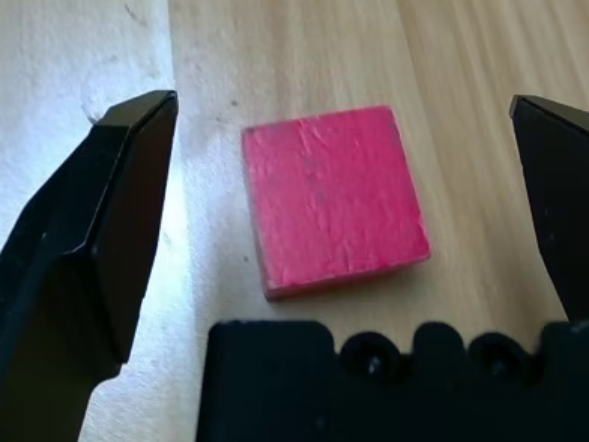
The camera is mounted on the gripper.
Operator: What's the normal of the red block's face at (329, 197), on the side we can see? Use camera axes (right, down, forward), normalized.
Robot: x=0.06, y=-0.22, z=-0.97
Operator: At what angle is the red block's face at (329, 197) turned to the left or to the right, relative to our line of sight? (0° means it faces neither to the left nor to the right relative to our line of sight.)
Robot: To the right by 7°.
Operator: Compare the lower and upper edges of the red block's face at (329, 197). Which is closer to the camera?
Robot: The lower edge.
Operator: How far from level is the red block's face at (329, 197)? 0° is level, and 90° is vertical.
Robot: 1°.
